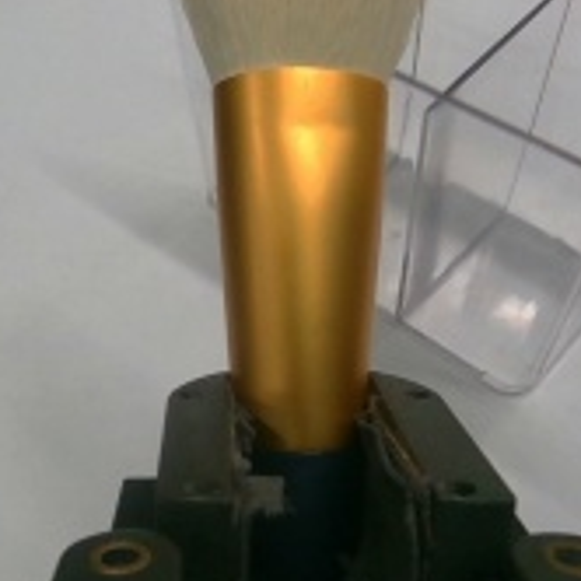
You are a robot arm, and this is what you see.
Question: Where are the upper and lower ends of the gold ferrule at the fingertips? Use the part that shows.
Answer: (300, 68) and (298, 449)

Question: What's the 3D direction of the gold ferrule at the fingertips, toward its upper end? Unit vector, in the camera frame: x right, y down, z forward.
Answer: [0.00, -0.99, -0.16]

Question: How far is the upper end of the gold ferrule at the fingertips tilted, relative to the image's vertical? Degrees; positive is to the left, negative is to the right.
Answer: 0

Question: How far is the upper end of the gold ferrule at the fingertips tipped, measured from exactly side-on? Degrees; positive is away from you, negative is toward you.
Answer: -8

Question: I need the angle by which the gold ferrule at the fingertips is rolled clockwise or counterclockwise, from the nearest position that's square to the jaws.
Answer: 2° CCW

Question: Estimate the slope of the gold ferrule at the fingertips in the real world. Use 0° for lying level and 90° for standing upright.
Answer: 46°

